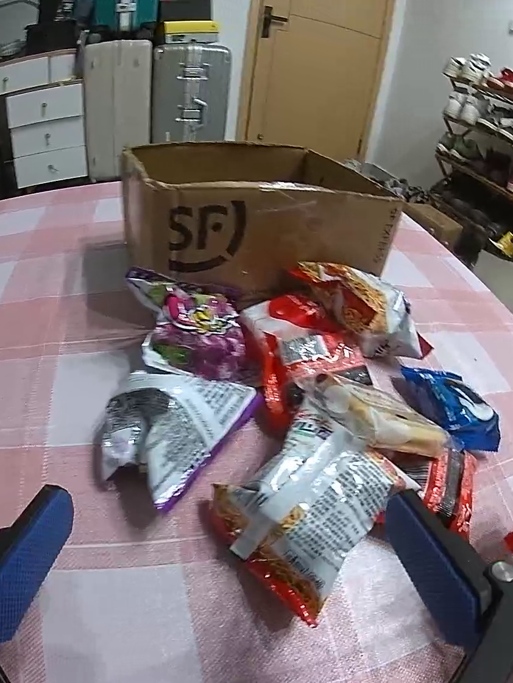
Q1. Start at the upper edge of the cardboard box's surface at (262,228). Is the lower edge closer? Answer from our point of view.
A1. Nope.

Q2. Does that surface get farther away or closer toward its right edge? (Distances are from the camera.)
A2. Farther away.

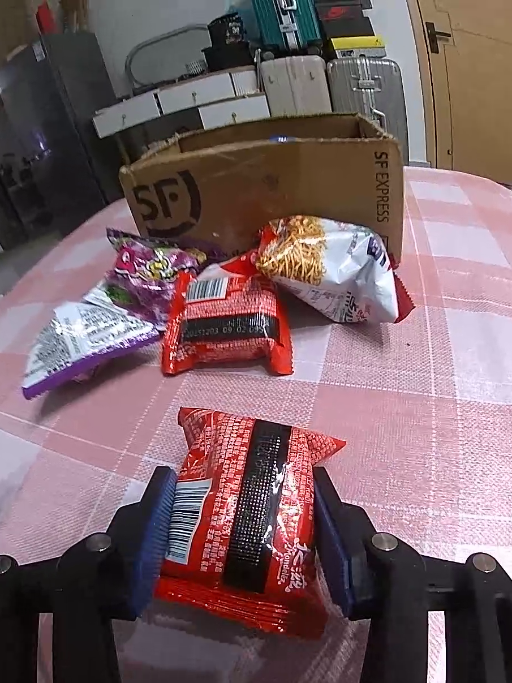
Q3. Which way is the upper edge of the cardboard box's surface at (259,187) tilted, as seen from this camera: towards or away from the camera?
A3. Towards the camera.

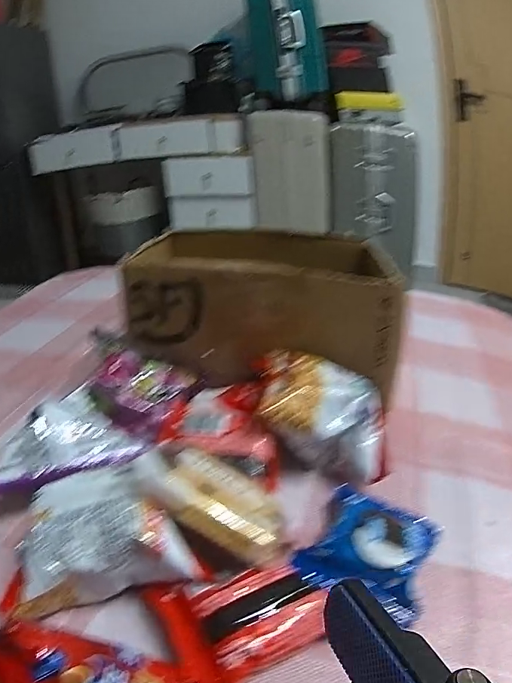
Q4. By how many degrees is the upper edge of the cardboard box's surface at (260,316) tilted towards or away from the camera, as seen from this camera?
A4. 19 degrees towards the camera.

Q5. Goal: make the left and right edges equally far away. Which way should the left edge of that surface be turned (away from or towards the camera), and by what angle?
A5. Turn it 7 degrees towards the camera.

